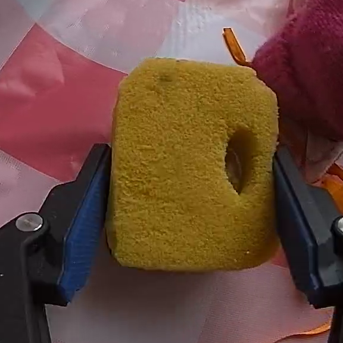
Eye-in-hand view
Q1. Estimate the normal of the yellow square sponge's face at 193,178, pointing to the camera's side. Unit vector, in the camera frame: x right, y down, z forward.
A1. (0.12, -0.14, -0.98)

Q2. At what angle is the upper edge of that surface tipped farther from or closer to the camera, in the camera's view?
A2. 7° farther

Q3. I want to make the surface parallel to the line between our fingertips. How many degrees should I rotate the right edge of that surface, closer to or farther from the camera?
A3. turn it 9° closer to the camera

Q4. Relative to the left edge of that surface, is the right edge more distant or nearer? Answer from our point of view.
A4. more distant

